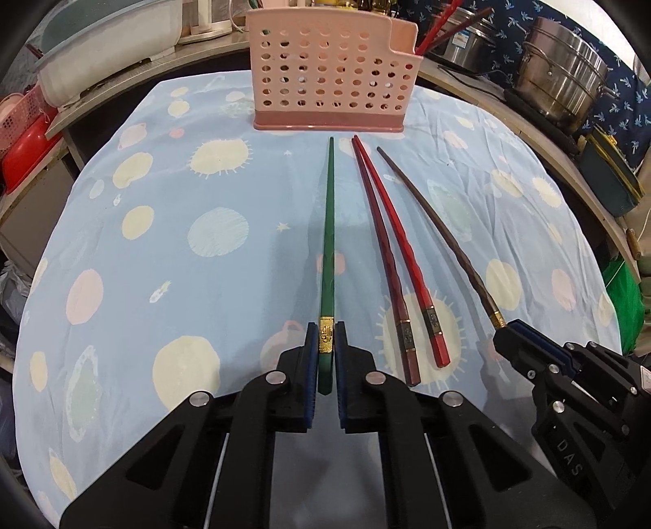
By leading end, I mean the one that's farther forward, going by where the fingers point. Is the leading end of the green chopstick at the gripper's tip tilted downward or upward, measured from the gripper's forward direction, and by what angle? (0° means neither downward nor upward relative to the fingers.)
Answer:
37 deg upward
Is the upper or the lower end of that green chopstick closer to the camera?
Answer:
The lower end
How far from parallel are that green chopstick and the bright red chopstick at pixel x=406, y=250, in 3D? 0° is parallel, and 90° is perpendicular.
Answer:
13 deg
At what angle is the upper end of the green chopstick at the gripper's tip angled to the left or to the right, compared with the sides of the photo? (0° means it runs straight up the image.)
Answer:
2 deg to the right
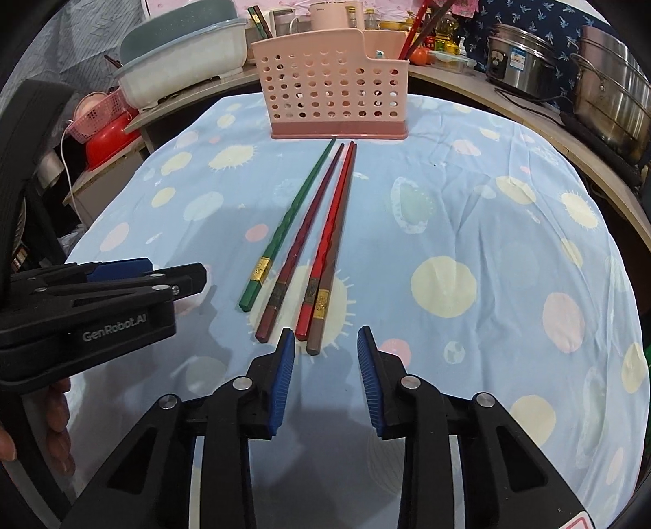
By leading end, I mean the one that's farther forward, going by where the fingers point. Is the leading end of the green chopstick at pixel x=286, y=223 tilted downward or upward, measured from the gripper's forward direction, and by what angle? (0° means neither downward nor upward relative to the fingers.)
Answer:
40 deg upward
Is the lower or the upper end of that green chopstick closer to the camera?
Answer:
The lower end
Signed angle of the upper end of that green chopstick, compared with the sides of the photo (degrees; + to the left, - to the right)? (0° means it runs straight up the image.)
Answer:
-28
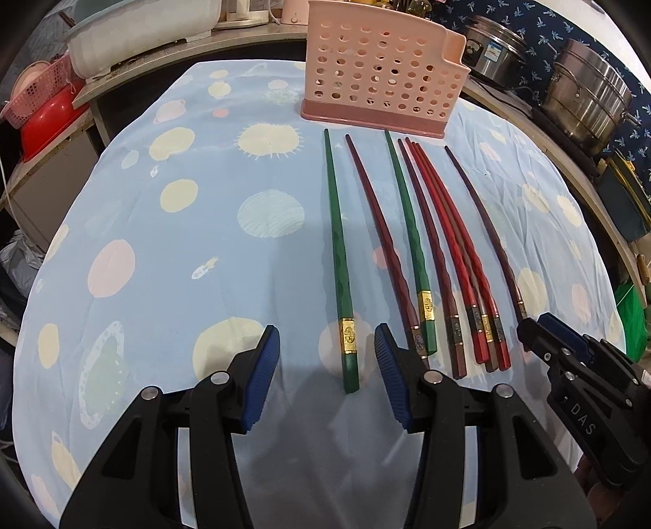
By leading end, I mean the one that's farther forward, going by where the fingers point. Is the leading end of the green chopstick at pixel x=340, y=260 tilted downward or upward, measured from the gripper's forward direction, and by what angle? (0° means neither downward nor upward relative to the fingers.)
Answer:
44 deg upward
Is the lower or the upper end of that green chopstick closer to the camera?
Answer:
The lower end
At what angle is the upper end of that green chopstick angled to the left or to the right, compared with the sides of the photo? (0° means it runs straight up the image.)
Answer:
6 deg to the left
